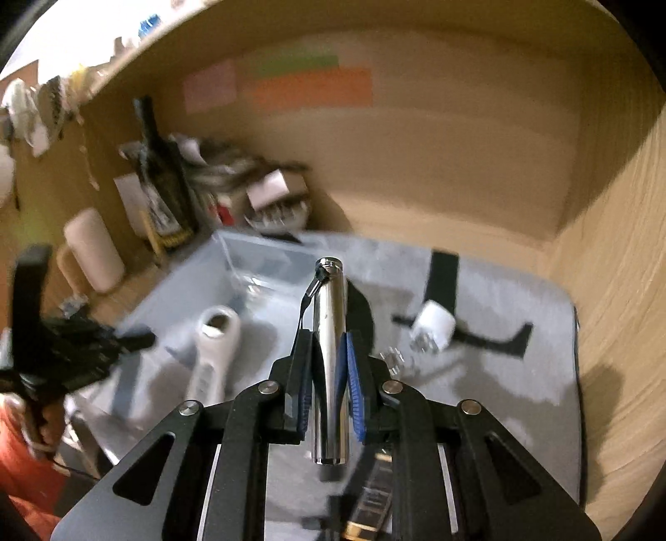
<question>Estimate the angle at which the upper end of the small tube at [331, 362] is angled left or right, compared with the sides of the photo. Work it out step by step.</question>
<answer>Ends: upper [331, 257]; lower [329, 464]
Result: 0 deg</answer>
